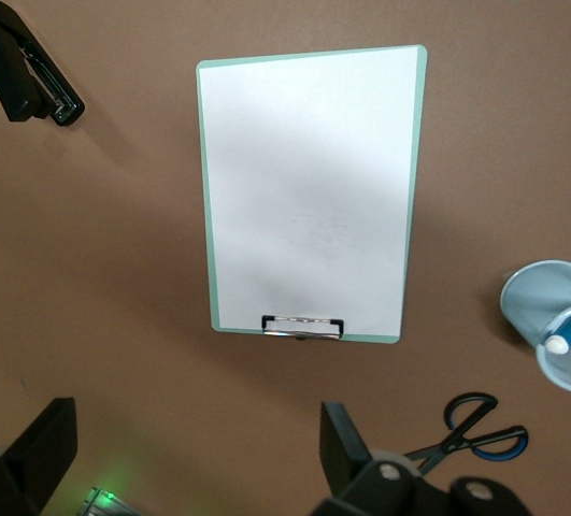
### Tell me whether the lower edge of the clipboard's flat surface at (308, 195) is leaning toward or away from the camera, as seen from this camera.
away from the camera

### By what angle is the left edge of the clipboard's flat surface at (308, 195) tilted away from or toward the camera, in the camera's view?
3° away from the camera

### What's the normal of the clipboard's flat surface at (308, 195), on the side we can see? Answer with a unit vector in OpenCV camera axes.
(-0.11, 0.30, -0.95)

